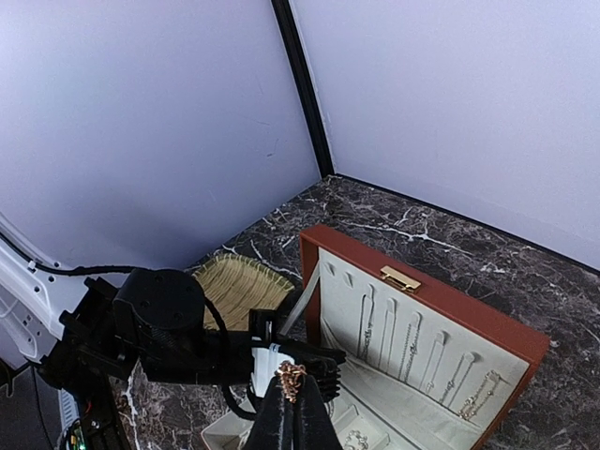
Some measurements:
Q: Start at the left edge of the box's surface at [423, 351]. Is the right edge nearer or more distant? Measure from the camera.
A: nearer
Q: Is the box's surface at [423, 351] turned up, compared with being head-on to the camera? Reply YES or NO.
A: NO
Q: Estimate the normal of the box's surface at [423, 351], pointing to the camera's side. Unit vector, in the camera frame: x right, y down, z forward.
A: x=-0.80, y=0.33, z=-0.50
